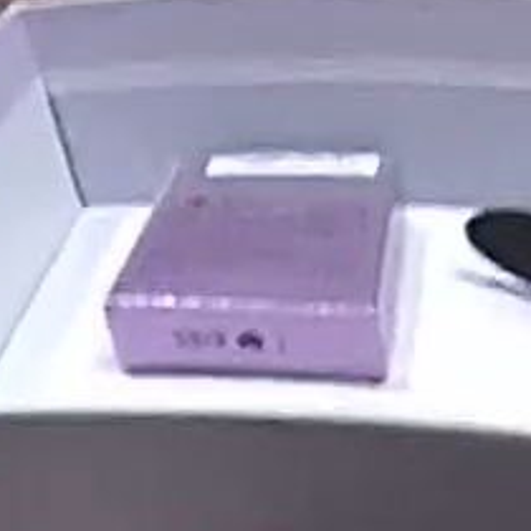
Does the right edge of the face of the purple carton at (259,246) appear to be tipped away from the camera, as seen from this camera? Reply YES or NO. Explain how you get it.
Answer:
Normal (right, down, forward): [-0.11, -0.92, -0.39]
Result: NO
